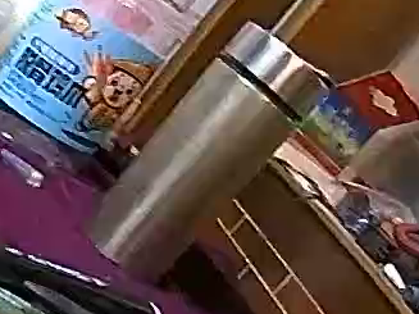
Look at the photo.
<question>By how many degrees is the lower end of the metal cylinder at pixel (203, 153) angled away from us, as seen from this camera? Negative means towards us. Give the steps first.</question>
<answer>Ends: lower (111, 259); upper (293, 48)
Axis, upper to lower (right, down, forward): (-0.65, 0.75, 0.08)
Result: 5</answer>
